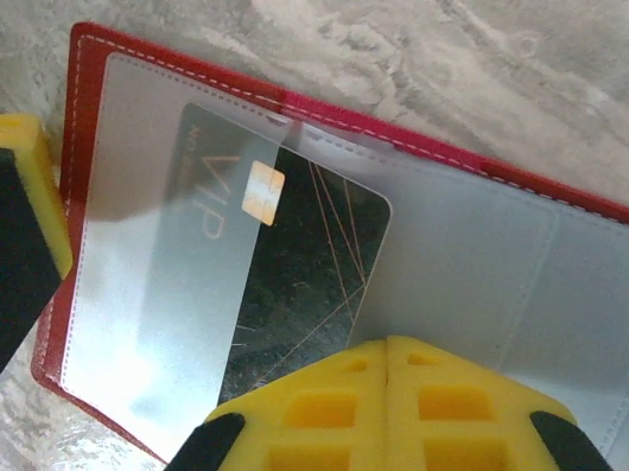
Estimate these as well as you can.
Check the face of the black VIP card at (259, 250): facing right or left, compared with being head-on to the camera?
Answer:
Left.
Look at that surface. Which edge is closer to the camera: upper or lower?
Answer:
Upper.
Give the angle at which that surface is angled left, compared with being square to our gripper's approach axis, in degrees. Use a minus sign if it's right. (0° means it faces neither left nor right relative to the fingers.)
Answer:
18
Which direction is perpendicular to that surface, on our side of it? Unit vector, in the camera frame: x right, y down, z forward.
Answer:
[-0.44, 0.26, -0.86]
